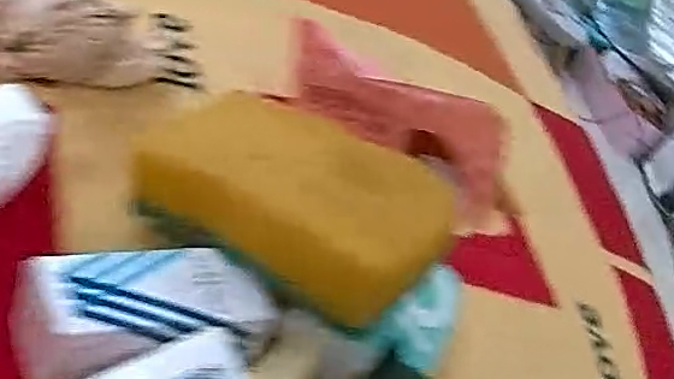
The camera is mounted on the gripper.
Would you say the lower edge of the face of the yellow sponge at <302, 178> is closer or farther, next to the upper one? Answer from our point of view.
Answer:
Closer
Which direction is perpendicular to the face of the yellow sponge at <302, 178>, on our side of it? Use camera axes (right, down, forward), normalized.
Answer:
(0.13, -0.81, -0.57)
